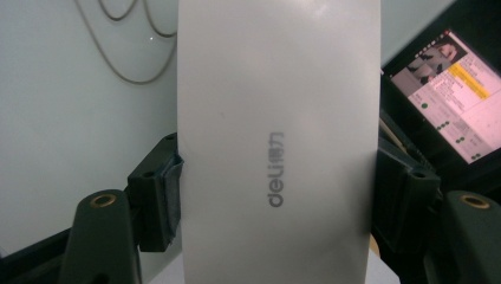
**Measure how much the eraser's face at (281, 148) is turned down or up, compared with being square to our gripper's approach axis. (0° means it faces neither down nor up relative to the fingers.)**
up by 13°

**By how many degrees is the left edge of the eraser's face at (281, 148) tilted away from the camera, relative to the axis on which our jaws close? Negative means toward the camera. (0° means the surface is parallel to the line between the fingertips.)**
1

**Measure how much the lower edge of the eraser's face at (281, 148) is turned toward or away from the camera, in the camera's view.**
away by 6°

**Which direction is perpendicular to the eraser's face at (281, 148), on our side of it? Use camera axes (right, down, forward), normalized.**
x=-0.02, y=0.08, z=-1.00

